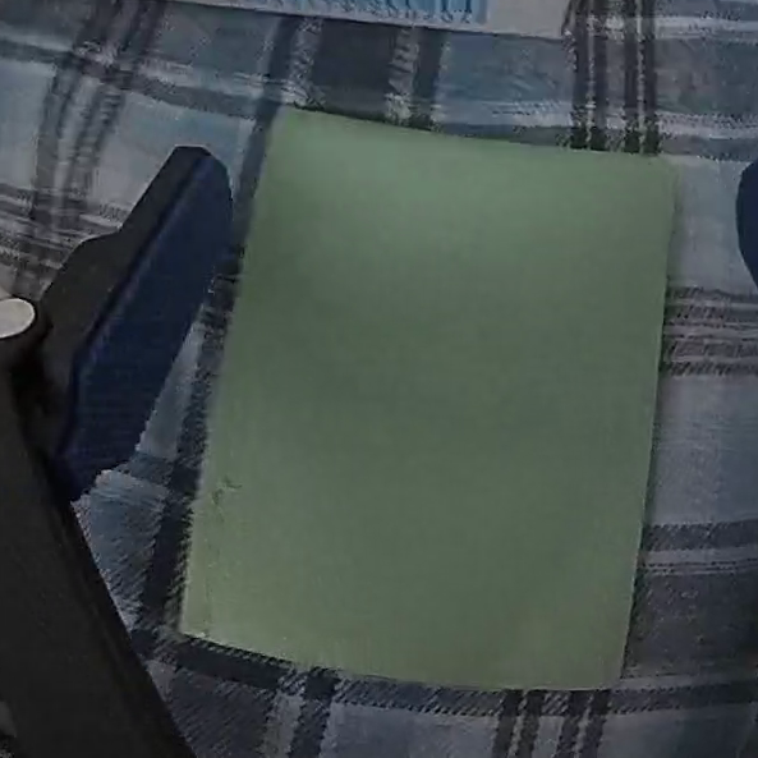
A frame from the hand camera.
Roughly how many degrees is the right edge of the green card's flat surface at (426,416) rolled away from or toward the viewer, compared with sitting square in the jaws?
Away by 4 deg
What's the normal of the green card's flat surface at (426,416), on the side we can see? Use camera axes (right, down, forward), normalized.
[-0.05, -0.01, -1.00]
